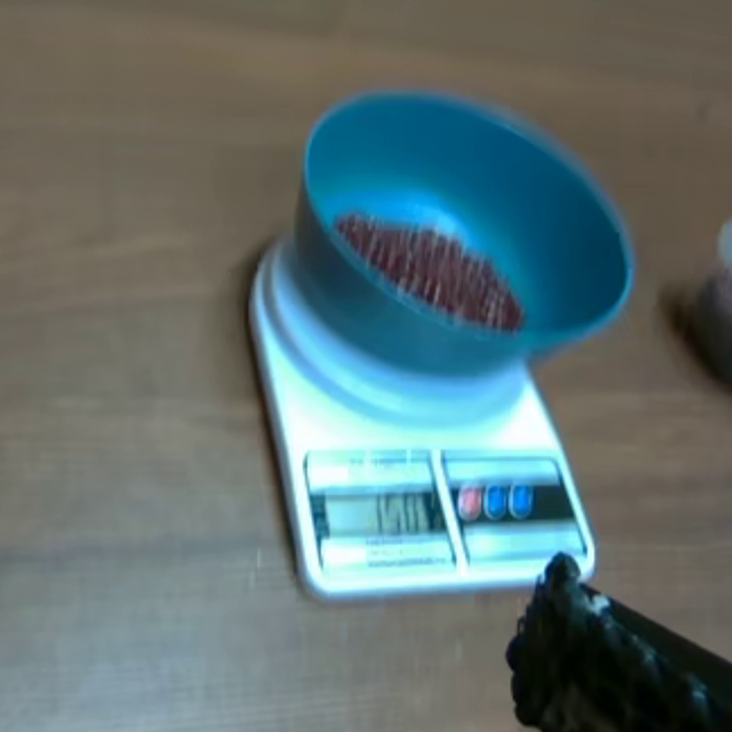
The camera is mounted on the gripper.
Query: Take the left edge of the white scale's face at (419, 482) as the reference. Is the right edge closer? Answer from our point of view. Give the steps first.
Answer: Normal (right, down, forward): [0.42, -0.42, -0.81]
Result: no
